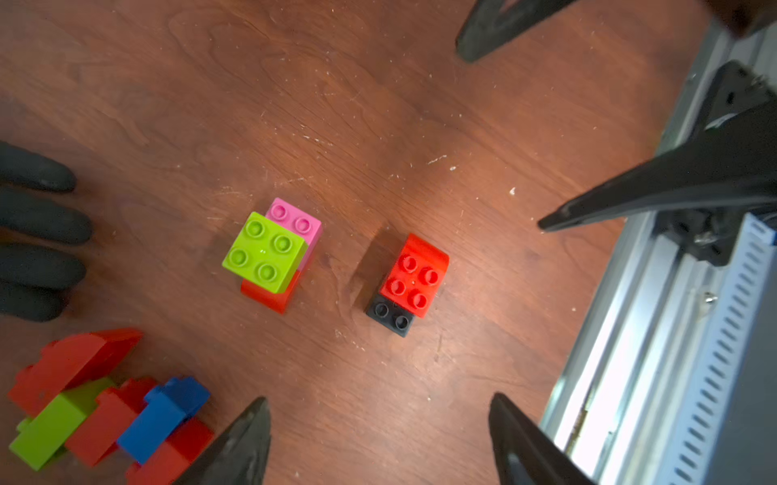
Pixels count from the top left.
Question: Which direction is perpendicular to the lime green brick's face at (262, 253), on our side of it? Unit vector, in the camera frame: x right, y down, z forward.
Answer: x=0.13, y=-0.12, z=-0.98

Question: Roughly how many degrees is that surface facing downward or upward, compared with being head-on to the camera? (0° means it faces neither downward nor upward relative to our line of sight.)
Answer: 5° up.

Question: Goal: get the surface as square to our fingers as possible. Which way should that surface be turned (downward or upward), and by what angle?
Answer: Turn it 33° down.

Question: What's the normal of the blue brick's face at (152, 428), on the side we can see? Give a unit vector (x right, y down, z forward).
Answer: x=0.20, y=-0.17, z=-0.97

